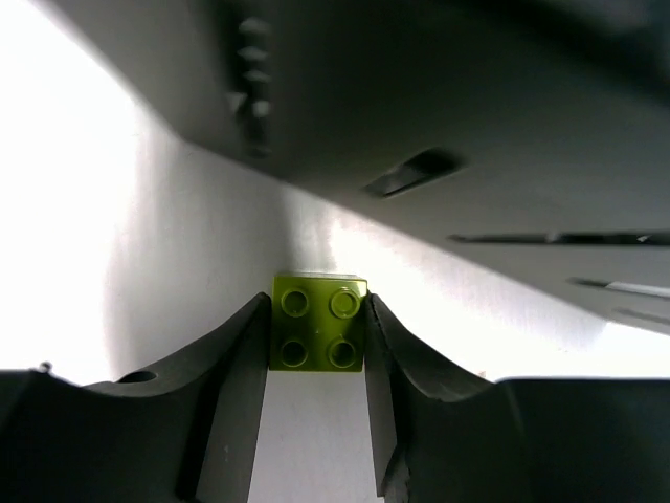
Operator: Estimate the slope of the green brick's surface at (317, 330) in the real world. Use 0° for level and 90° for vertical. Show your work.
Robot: Normal (right, down, forward): (0.08, -0.03, -1.00)
Up: (0.14, 0.03, -0.99)
Result: 5 deg
